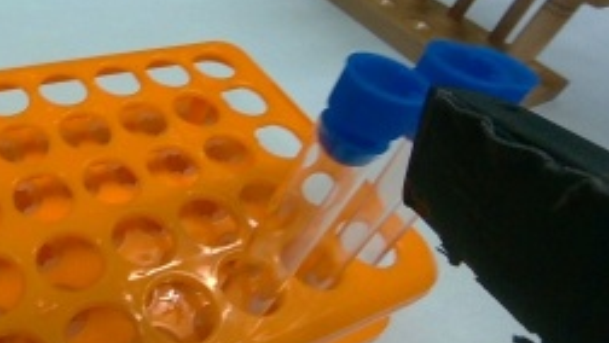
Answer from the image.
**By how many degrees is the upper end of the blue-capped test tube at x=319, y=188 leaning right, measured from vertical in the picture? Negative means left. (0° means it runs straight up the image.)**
32

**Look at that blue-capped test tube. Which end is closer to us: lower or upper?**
the upper end

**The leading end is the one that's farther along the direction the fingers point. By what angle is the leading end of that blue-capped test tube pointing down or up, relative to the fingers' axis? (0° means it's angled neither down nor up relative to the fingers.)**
down by 64°

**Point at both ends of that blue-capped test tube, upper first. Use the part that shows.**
x=397, y=63 and x=241, y=310

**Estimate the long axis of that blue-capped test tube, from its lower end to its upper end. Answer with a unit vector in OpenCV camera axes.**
(0.34, -0.61, -0.71)

